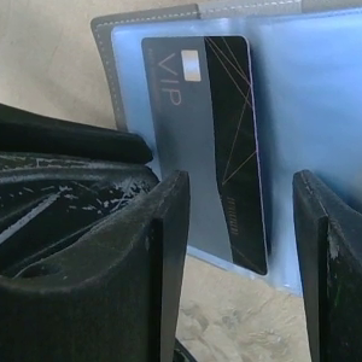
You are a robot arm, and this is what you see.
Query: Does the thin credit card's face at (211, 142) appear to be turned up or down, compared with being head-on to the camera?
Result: down
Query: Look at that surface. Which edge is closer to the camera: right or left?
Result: right
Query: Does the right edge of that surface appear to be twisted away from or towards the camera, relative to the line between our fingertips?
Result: towards
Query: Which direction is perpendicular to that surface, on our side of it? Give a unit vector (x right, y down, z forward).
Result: [-0.77, 0.32, -0.55]
